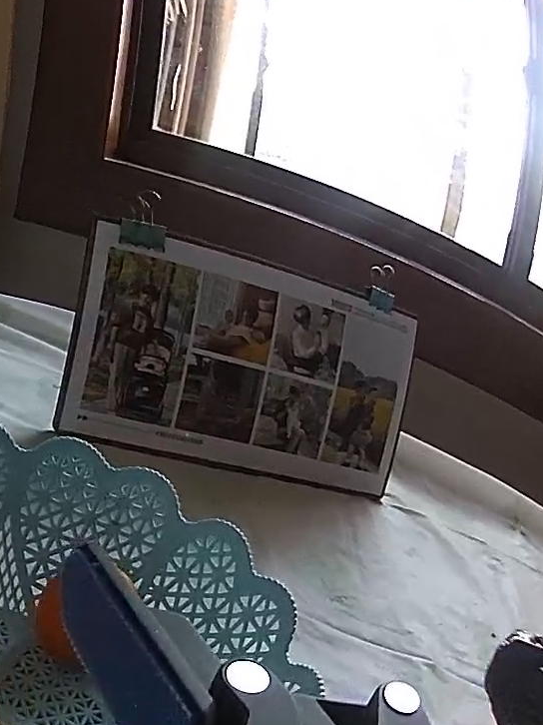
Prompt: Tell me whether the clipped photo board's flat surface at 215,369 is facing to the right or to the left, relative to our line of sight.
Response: To the right

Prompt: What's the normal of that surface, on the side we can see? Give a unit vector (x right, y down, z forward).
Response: (0.48, 0.07, -0.87)

